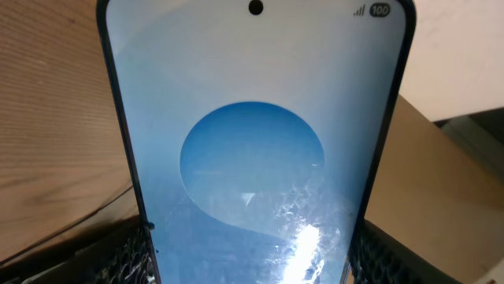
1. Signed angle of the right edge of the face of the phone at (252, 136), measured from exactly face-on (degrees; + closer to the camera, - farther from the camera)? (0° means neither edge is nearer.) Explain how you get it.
Normal (right, down, forward): [-0.02, 0.39, -0.92]
Result: 1
